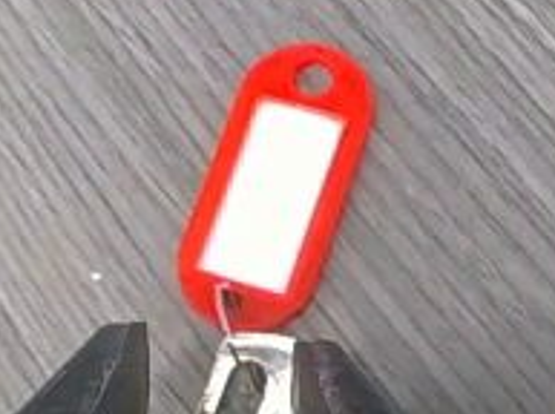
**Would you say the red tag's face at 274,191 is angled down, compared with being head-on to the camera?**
No

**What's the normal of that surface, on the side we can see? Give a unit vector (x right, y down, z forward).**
(-0.11, -0.34, -0.93)

